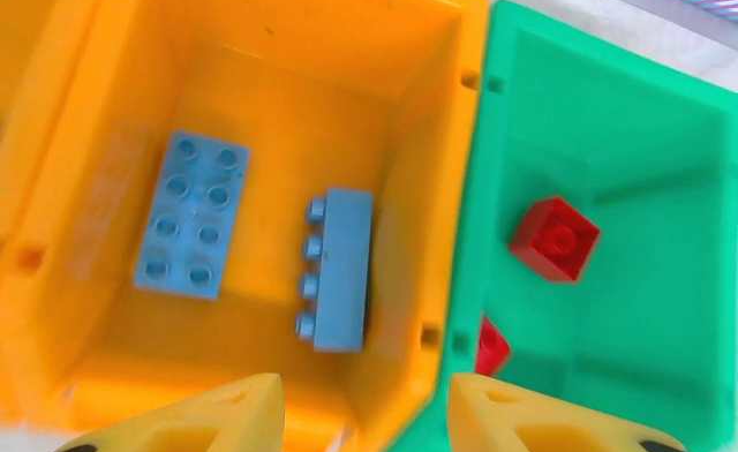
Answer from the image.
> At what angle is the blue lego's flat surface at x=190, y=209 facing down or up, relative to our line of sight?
11 deg up
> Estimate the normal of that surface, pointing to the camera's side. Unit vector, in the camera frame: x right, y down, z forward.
(0.29, -0.16, -0.94)
